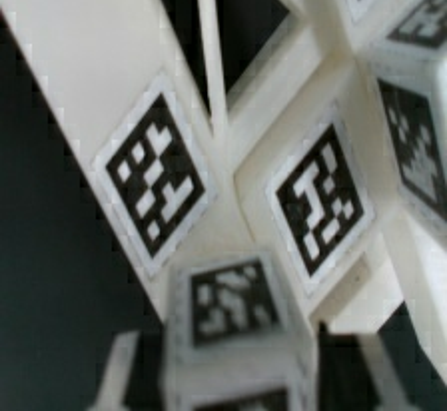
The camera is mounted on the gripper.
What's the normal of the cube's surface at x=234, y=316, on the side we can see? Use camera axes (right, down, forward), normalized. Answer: x=-0.08, y=-0.93, z=-0.37
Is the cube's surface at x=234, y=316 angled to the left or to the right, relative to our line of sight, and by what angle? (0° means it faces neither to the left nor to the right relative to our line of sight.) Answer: 7 degrees left
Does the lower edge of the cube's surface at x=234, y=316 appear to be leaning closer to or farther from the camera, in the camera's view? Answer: closer
